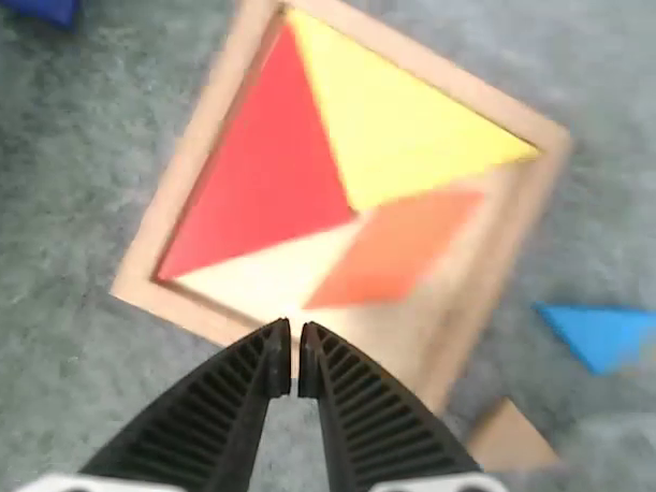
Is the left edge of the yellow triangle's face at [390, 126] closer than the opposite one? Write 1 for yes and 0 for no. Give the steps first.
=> Normal (right, down, forward): [0.11, 0.04, -0.99]
Result: 1
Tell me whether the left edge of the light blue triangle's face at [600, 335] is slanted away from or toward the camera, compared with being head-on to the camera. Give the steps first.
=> Normal (right, down, forward): [0.08, 0.04, -1.00]
Result: toward the camera
